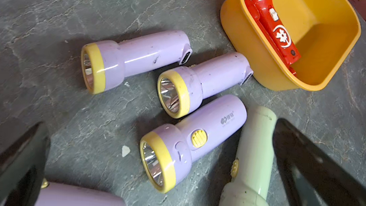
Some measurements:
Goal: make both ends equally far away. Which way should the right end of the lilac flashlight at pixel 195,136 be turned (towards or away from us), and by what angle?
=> turn it towards us by 34°
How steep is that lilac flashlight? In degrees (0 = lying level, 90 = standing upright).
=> 5°
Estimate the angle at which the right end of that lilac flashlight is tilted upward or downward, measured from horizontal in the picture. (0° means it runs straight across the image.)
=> up by 36°
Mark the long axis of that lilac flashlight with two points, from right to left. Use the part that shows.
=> 242,102 and 146,172
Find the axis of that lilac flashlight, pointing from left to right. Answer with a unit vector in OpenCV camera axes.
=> x=0.74, y=-0.39, z=0.55
